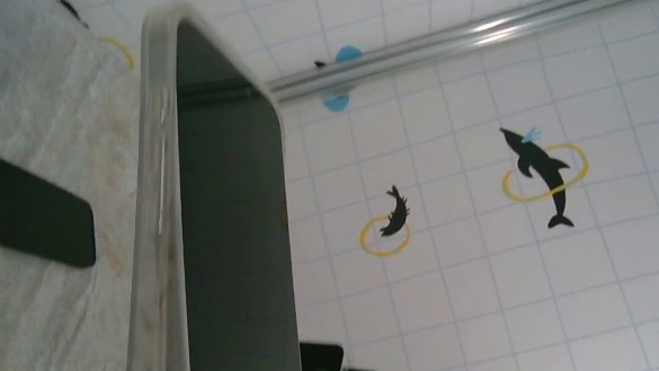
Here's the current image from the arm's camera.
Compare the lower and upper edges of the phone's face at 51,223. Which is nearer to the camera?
the lower edge
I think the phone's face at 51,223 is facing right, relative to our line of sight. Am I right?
yep
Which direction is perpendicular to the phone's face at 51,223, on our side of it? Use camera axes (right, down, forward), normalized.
(0.97, -0.22, -0.14)
